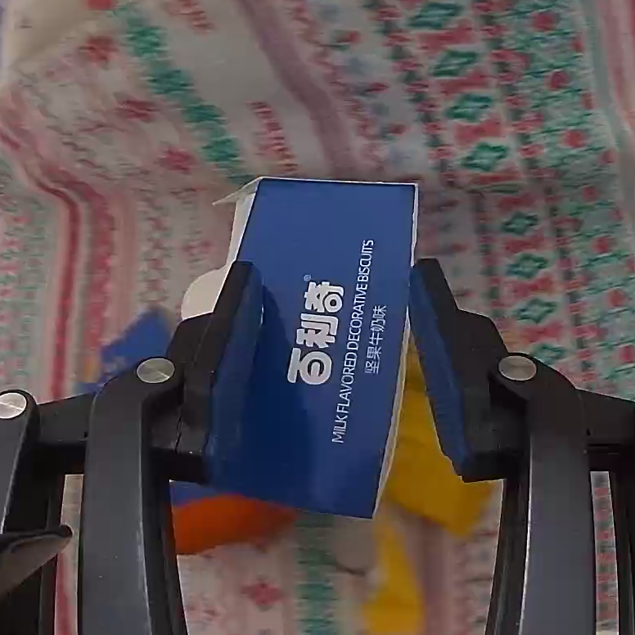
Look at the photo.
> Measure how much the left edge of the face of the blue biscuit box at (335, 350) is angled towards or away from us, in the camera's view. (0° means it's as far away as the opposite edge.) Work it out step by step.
Normal (right, down, forward): (-0.14, -0.33, -0.93)
Result: 6 degrees away from us.
